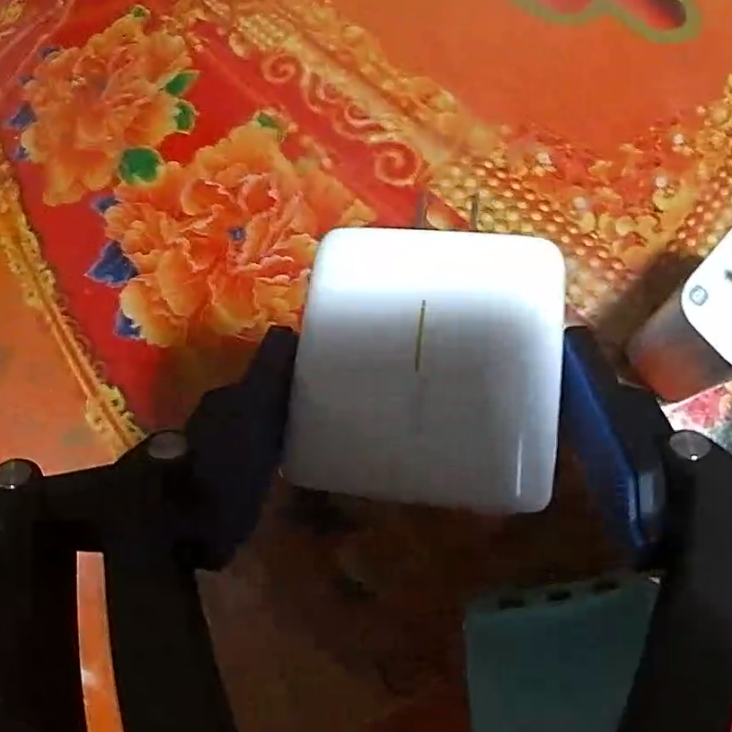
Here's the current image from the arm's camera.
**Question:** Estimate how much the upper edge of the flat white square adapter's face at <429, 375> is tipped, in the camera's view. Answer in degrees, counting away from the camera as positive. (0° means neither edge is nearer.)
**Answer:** 8

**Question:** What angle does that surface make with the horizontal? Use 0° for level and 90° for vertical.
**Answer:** 1°.

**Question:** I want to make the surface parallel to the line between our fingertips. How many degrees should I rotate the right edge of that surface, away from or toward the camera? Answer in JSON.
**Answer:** {"turn": "away", "degrees": 5}

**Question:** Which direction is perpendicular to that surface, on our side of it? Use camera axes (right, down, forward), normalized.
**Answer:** x=-0.18, y=-0.16, z=-0.97

